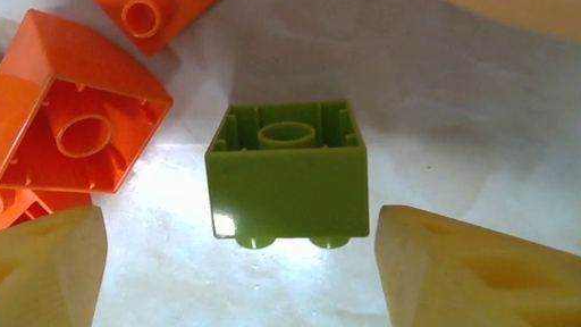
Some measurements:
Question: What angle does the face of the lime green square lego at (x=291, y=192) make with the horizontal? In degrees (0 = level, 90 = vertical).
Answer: 2 degrees

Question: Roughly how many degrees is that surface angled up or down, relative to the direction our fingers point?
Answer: 15 degrees up

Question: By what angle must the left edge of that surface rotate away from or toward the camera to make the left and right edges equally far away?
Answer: turn it 1 degree toward the camera

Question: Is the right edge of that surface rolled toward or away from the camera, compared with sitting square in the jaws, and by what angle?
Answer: 7 degrees toward the camera

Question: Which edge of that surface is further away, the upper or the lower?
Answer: the lower edge

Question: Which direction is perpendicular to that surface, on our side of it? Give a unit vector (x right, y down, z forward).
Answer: x=-0.01, y=0.40, z=-0.92

